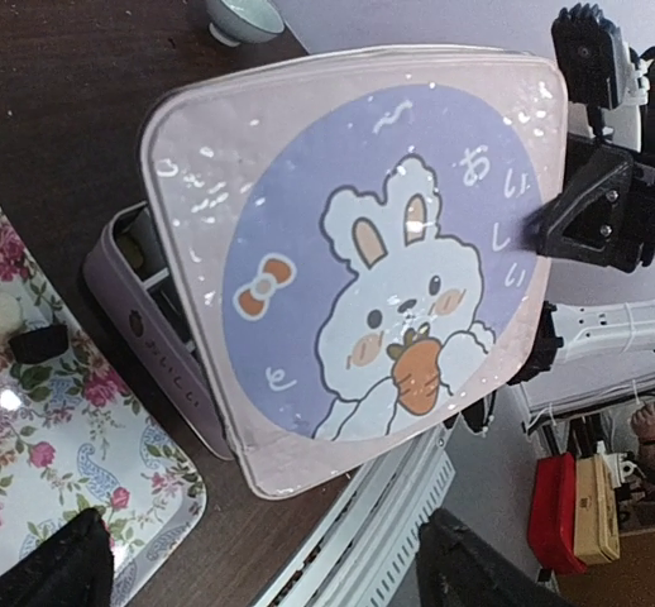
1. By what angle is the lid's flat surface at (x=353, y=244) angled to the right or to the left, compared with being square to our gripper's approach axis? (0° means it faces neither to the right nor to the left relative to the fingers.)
Right by 19°
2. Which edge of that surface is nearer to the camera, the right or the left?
Left
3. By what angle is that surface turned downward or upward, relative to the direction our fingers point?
Down by 4°
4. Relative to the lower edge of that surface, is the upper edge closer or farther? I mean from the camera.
Closer
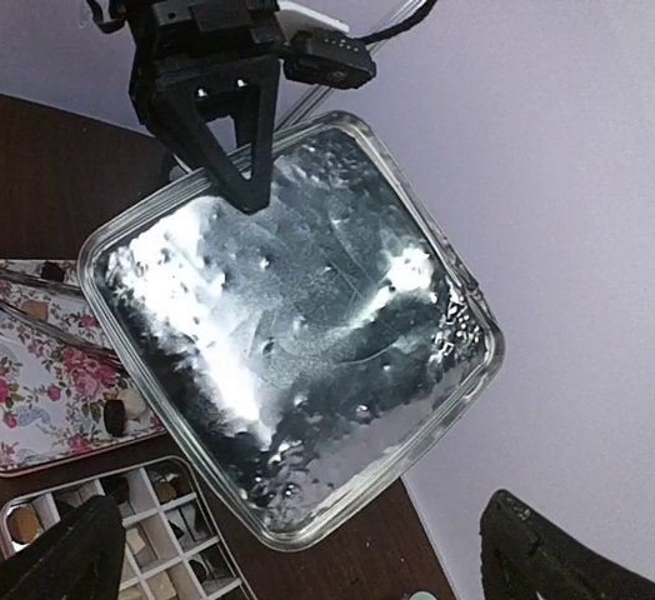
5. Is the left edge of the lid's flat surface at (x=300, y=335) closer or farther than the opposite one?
Closer
